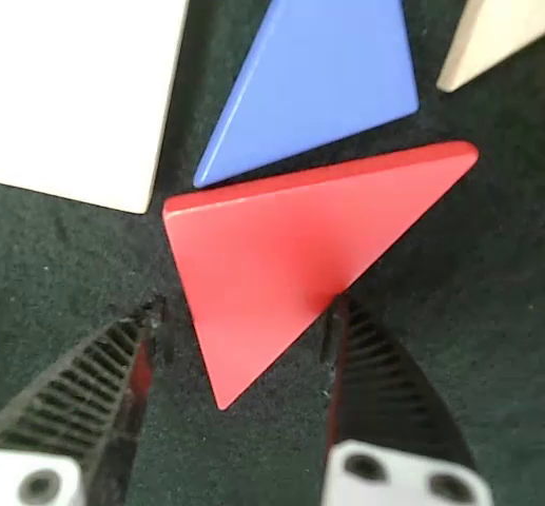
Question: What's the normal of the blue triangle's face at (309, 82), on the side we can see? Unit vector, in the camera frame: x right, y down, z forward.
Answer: x=0.06, y=0.52, z=-0.86

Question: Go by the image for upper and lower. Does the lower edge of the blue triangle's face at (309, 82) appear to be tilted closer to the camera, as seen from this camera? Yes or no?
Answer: No.

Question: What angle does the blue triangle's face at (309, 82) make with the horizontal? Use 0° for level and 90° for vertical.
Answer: 2°.

